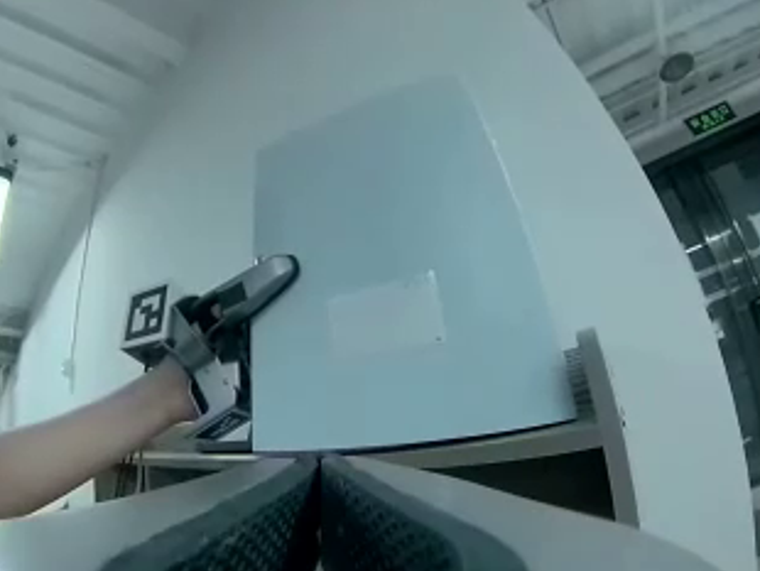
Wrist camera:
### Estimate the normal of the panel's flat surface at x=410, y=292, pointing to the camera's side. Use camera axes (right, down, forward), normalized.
[-0.34, -0.29, -0.90]

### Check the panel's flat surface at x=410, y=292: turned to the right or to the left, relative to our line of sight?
Left.

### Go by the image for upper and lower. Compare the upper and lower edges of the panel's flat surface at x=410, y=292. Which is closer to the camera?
Lower.

